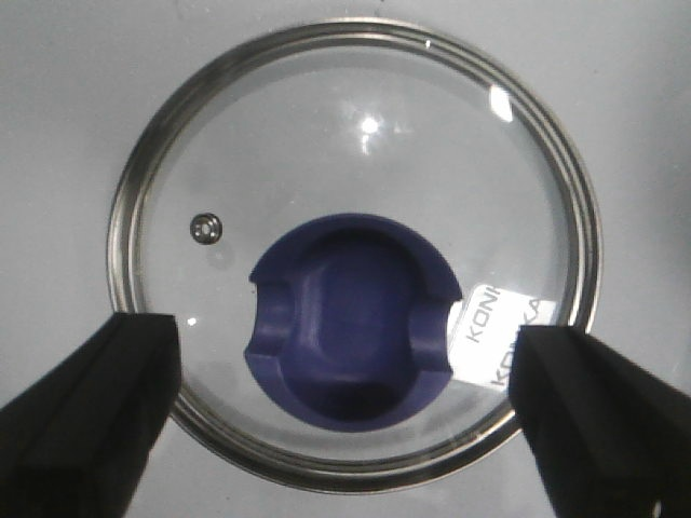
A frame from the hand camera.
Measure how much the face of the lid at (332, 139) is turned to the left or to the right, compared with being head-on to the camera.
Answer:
Left by 2 deg
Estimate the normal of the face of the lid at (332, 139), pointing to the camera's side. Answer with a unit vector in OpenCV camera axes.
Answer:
[-0.01, 0.22, -0.97]
